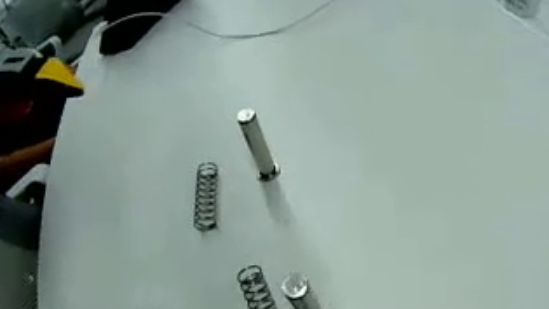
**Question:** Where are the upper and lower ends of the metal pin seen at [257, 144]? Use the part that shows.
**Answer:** [242, 109] and [272, 178]

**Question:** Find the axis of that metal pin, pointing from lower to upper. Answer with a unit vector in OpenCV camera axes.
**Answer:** (-0.26, -0.65, -0.71)

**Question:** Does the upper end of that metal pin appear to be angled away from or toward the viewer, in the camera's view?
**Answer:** toward

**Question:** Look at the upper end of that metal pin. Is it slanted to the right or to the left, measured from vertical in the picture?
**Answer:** left

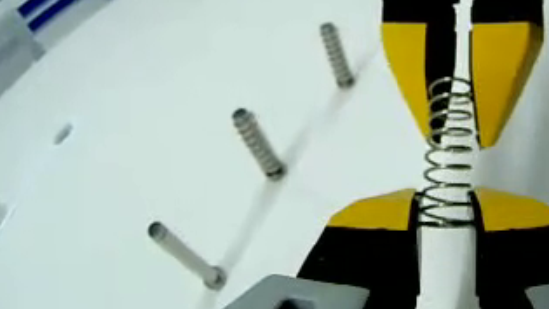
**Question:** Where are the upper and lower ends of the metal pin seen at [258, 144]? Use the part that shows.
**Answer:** [238, 109] and [279, 178]

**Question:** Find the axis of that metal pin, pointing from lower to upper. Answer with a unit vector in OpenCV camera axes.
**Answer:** (-0.38, -0.66, -0.65)

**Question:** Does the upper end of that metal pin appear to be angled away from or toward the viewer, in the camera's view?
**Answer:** toward

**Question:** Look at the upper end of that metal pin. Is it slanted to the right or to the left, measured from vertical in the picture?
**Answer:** left

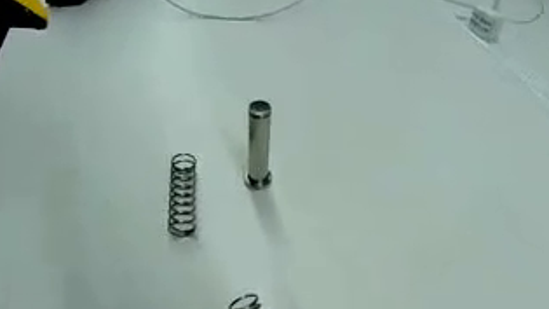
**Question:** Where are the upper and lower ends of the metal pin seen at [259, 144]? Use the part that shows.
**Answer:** [260, 100] and [257, 189]

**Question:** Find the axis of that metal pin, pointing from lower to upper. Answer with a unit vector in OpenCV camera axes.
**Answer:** (0.06, -0.67, -0.74)

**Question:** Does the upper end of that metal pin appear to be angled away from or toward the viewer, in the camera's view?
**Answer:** toward

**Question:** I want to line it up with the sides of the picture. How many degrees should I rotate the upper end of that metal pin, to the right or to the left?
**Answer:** turn it 2 degrees left

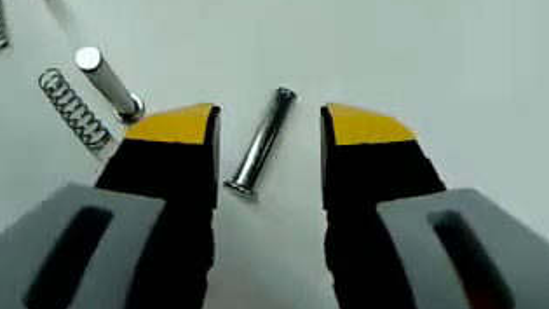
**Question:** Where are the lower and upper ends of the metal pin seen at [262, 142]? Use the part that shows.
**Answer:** [237, 195] and [287, 89]

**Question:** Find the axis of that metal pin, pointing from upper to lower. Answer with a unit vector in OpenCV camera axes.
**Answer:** (-0.37, 0.89, -0.26)

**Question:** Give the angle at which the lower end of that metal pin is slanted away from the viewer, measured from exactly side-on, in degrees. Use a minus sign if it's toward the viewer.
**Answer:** -16

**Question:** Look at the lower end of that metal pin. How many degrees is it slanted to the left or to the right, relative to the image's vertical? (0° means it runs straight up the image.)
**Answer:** 25 degrees left

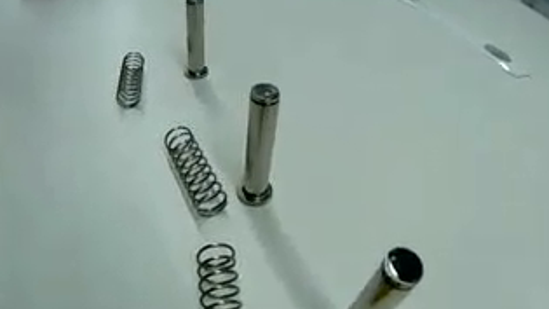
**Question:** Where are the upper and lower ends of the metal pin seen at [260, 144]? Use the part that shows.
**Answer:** [264, 82] and [254, 205]

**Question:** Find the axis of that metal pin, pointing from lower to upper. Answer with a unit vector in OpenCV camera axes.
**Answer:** (0.09, -0.73, -0.68)

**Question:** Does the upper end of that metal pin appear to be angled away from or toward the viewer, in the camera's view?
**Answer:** toward

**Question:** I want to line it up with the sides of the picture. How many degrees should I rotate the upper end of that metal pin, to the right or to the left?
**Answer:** turn it 5 degrees left

